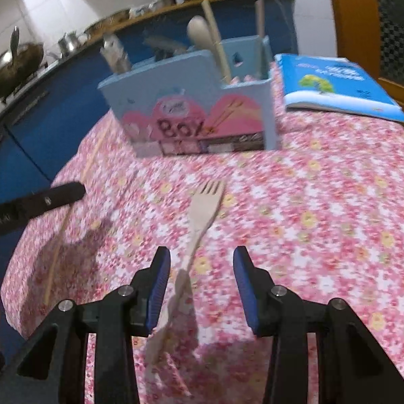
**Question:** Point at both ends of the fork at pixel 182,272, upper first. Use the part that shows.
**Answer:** 214,178 and 150,363

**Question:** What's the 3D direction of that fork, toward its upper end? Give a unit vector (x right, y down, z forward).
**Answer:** x=0.29, y=-0.82, z=0.50

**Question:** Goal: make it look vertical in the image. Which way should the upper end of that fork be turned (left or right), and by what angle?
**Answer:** turn it left by 19°

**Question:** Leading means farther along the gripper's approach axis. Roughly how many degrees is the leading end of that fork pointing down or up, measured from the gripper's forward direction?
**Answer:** up by 43°

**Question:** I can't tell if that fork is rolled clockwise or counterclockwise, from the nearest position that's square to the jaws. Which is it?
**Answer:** clockwise

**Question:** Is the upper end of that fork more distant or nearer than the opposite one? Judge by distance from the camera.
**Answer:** more distant

